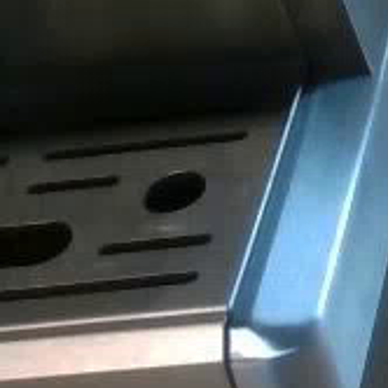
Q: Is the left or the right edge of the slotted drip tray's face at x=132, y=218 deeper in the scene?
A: The left edge
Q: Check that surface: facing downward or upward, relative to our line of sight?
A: Upward
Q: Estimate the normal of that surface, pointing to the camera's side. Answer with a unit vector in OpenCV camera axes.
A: (-0.35, -0.74, -0.57)
